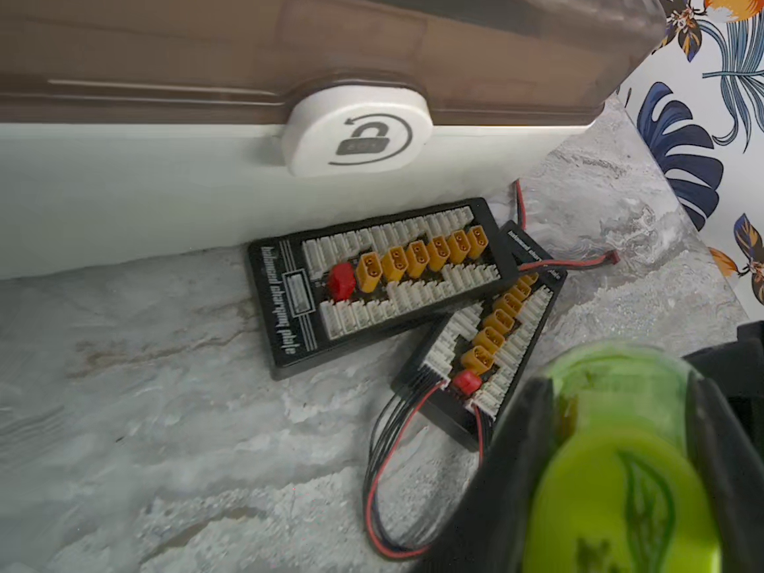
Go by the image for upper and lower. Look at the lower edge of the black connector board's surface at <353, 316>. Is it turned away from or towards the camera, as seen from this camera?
towards the camera

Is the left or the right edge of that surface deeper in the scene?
the right edge

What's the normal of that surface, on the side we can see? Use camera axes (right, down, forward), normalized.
x=0.21, y=-0.39, z=-0.90

